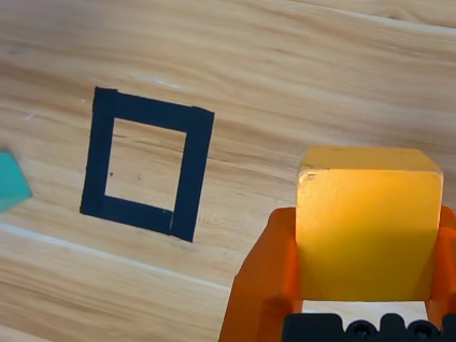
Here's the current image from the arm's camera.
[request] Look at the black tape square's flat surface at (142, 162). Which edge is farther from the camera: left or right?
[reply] left
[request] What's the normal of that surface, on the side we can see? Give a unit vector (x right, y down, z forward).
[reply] x=-0.42, y=0.05, z=-0.91
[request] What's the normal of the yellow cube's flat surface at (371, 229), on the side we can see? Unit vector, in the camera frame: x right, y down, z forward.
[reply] x=-0.25, y=0.22, z=-0.94
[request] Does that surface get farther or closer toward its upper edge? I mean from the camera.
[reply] closer
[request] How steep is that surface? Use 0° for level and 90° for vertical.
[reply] 14 degrees
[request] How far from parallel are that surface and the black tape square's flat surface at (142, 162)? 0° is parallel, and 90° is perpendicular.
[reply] 14 degrees
